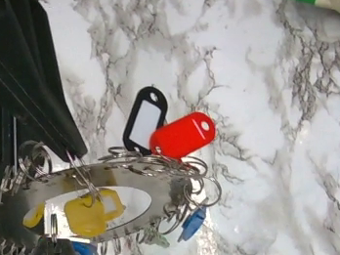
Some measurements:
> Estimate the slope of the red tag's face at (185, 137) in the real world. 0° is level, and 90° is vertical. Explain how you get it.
Normal (right, down, forward): [0.51, -0.38, -0.77]
Up: [0.00, -0.46, -0.89]
Result: 31 degrees
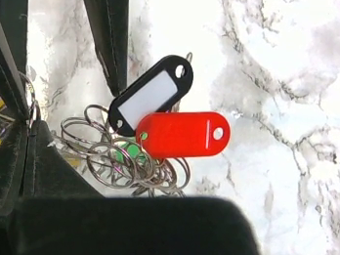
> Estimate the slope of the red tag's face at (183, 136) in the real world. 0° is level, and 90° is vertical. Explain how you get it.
Normal (right, down, forward): [0.38, 0.15, -0.91]
Up: [0.10, -0.09, -0.99]
Result: 22 degrees
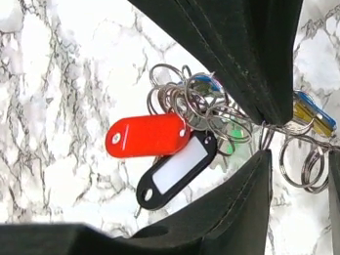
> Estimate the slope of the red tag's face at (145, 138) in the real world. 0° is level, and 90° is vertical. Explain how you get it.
Normal (right, down, forward): [-0.56, -0.20, -0.80]
Up: [-0.33, -0.11, -0.94]
Result: 17 degrees
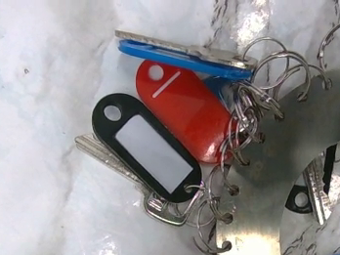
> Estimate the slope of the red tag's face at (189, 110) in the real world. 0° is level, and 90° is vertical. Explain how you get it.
Normal (right, down, forward): [-0.13, -0.09, -0.99]
Up: [-0.01, -0.11, -0.99]
Result: 7 degrees
